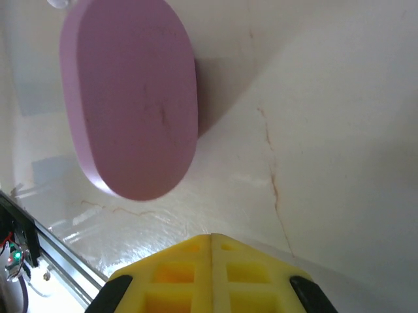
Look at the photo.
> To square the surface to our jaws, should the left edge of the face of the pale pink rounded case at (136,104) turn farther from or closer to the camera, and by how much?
Turn it 53 degrees farther from the camera.
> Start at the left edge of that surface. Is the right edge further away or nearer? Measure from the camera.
Further away.
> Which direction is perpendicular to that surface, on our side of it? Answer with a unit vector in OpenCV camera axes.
[0.80, 0.19, -0.57]
